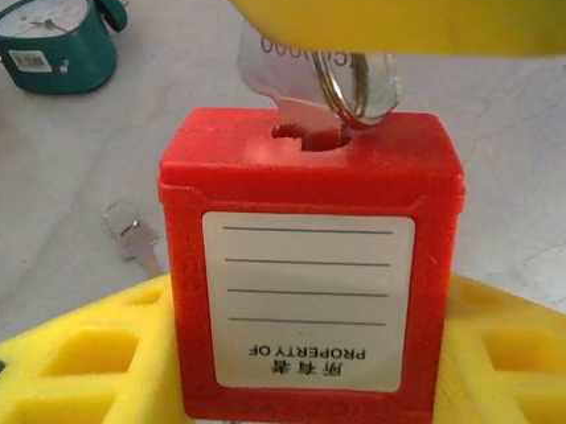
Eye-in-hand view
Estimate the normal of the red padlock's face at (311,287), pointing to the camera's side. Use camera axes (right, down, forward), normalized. (-0.09, 0.49, -0.87)
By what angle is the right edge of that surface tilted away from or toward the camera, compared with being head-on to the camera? 3 degrees toward the camera
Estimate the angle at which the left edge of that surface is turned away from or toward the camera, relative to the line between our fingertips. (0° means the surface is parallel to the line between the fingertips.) 3 degrees away from the camera
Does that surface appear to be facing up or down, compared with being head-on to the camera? down
